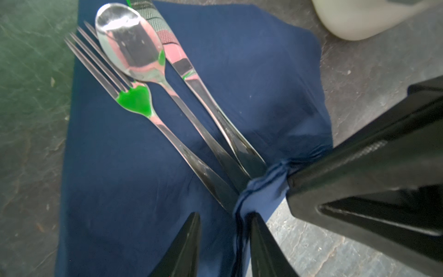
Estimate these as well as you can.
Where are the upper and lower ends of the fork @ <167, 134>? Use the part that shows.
<68, 33> and <237, 205>
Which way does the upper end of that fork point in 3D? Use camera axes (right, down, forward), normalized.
[-0.71, -0.70, -0.08]
